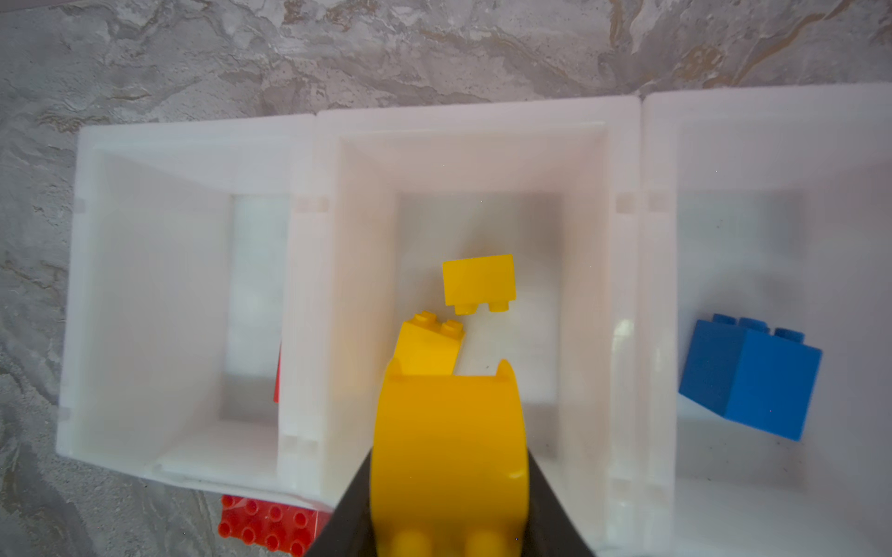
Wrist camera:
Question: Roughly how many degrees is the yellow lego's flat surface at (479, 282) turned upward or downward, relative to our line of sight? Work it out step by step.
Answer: Normal (right, down, forward): (-0.16, 0.00, -0.99)
Result: 1° downward

